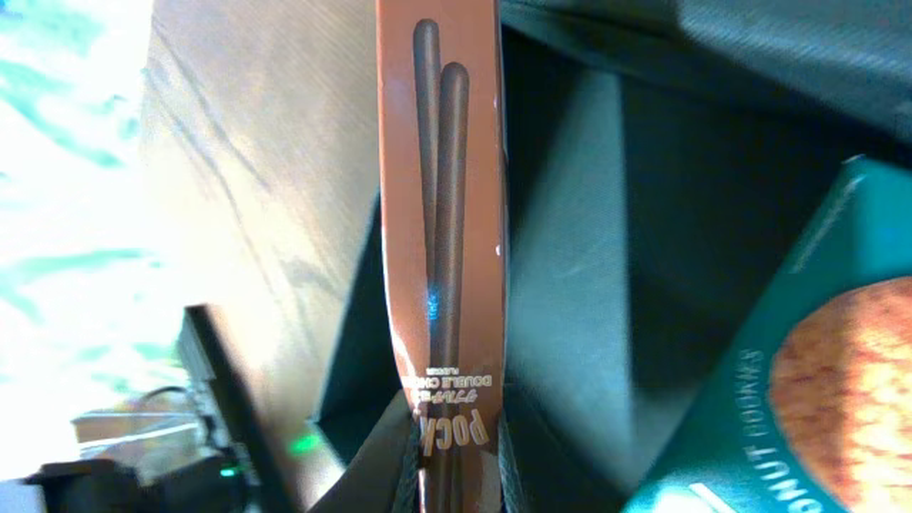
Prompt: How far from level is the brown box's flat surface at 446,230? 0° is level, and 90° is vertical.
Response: 41 deg.

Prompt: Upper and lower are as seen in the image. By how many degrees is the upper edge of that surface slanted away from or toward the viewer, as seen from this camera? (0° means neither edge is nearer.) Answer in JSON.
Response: {"direction": "away", "degrees": 5}

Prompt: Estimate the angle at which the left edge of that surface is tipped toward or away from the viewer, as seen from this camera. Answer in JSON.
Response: {"direction": "away", "degrees": 4}

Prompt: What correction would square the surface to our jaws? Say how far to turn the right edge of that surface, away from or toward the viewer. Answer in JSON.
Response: {"turn": "away", "degrees": 3}

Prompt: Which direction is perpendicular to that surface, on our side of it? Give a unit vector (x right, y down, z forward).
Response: (-0.05, -0.04, -1.00)

